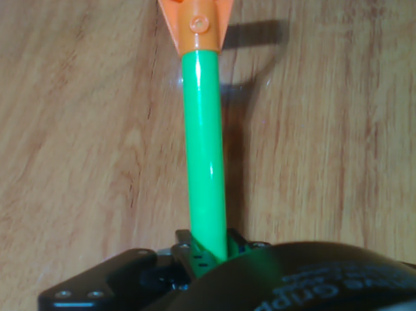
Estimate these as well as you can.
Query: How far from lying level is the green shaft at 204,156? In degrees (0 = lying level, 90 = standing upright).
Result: 20 deg
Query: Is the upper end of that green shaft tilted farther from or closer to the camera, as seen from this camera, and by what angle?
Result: farther by 2 deg
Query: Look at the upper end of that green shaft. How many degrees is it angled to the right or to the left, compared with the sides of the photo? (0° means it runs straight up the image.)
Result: left by 3 deg
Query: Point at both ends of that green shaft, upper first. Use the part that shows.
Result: 198,50 and 211,261
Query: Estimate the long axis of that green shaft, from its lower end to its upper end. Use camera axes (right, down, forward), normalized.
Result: [-0.06, -1.00, 0.04]
